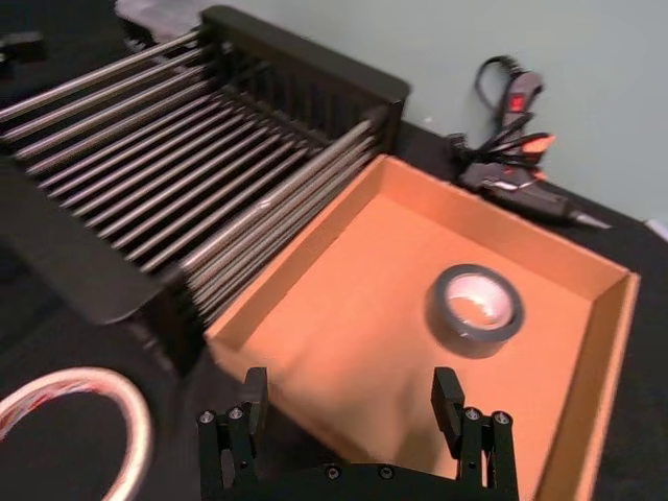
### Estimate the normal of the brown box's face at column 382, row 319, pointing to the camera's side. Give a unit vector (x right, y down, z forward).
[0.06, -0.63, -0.78]

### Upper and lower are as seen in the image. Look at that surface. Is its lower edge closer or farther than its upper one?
Closer.

